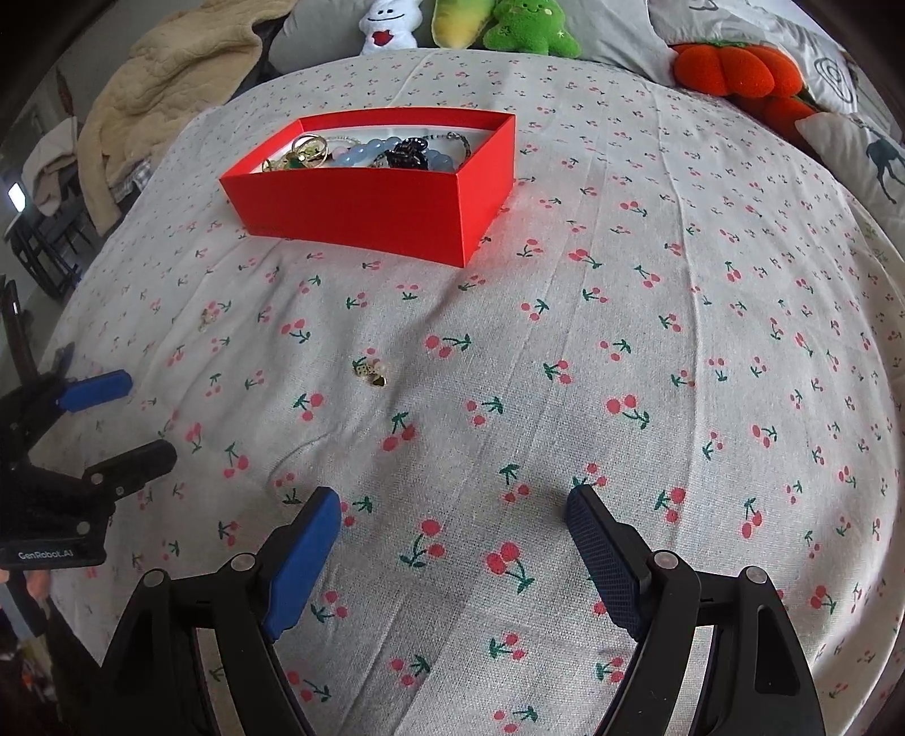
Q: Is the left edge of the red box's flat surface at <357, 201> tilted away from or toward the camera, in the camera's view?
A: Away
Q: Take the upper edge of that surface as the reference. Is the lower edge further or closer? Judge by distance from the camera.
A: Further
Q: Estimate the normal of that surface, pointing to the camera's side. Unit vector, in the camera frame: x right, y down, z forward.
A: x=-0.39, y=0.80, z=-0.46
